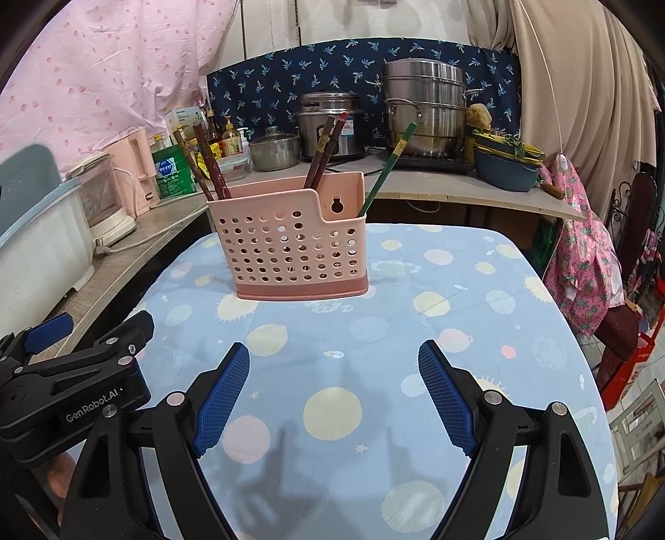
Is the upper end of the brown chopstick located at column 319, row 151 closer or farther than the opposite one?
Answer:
Closer.
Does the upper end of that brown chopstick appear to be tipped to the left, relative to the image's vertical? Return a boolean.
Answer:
False
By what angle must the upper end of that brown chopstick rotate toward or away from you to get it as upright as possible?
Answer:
Turn it away from me by 5°.
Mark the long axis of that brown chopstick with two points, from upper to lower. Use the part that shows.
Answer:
column 332, row 115 and column 306, row 188
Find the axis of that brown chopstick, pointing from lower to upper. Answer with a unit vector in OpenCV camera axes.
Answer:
x=0.33, y=-0.74, z=-0.59
